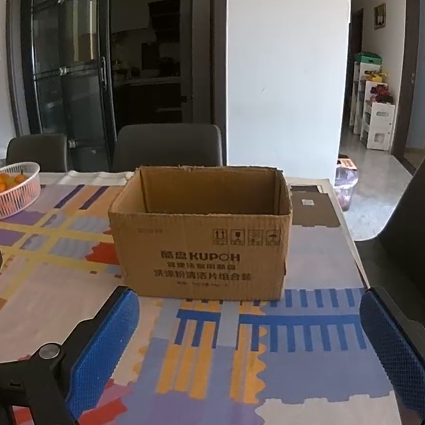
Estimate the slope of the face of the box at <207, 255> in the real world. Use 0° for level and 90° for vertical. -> 88°
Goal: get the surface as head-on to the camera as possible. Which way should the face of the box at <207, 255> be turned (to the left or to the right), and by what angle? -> turn it 8° to the right
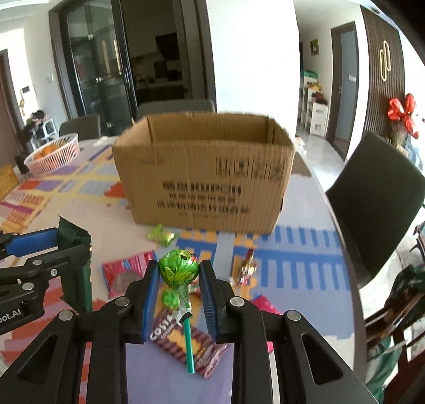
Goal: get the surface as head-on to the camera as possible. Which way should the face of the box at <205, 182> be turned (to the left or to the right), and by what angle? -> turn it 9° to the right
